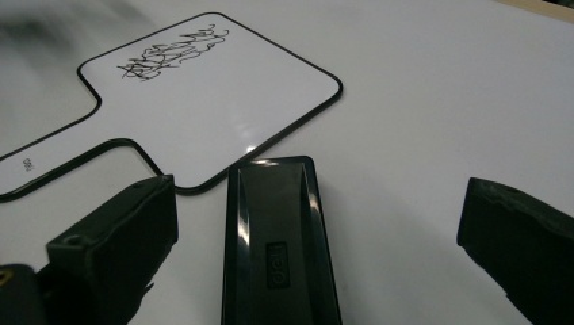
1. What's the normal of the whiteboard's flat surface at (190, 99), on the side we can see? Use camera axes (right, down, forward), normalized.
[-0.04, -0.62, -0.79]
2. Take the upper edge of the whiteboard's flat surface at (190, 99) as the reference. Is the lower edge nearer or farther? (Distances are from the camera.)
nearer
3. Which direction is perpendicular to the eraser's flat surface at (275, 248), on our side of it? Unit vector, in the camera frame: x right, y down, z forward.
[-0.05, -0.61, -0.79]
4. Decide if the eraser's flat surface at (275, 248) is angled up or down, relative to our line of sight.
up
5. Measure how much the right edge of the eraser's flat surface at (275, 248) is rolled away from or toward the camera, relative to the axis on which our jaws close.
toward by 3 deg
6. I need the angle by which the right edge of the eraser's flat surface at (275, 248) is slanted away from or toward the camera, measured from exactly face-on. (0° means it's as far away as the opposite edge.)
toward by 5 deg
